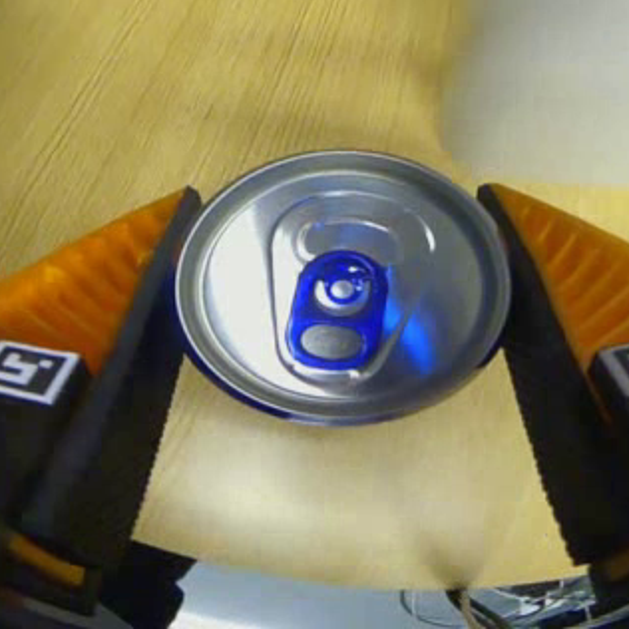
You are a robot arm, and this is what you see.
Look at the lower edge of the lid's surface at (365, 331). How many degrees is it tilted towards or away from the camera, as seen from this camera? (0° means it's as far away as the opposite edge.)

Away by 2°

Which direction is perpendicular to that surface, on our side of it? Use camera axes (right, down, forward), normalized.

(0.00, 0.00, -1.00)

